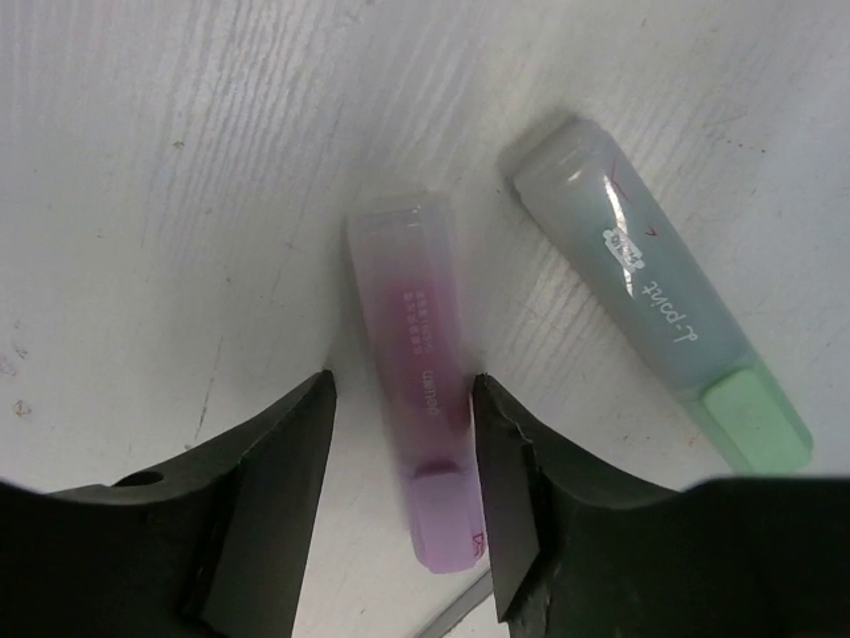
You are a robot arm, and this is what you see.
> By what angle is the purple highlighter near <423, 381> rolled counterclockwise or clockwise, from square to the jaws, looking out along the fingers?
counterclockwise by 11°
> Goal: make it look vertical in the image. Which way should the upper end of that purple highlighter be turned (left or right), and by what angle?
turn it right by 10°
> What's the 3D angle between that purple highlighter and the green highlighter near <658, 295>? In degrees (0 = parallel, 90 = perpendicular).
32°
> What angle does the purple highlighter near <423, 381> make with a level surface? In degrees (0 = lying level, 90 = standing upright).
5°
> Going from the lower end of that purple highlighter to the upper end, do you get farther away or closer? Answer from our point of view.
closer
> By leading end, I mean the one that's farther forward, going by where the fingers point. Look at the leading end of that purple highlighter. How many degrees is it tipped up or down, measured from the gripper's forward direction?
up by 61°
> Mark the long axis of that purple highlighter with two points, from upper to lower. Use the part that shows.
<391, 202> and <458, 571>
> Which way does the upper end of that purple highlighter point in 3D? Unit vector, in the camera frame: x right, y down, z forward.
[-0.16, -0.92, -0.35]
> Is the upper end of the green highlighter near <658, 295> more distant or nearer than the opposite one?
nearer
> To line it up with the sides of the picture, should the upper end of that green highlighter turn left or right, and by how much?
turn it right by 36°
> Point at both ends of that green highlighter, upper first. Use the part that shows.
<546, 140> and <785, 473>
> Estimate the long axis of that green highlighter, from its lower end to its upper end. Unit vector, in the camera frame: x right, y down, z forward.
[-0.65, -0.70, -0.29]
